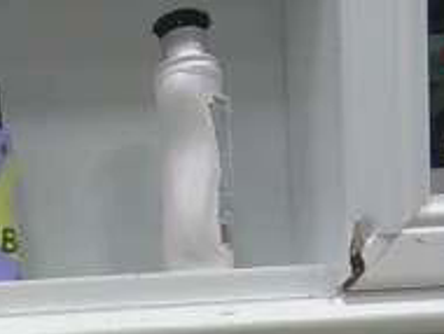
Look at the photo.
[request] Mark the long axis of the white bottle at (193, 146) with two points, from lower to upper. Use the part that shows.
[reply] (199, 270) and (186, 9)
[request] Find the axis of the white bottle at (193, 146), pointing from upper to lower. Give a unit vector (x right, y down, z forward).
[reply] x=0.08, y=0.94, z=-0.33
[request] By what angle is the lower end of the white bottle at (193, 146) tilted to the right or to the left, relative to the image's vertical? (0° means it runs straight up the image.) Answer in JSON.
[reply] {"direction": "right", "degrees": 3}
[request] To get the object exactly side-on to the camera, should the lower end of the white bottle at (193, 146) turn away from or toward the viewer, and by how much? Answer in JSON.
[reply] {"turn": "away", "degrees": 21}
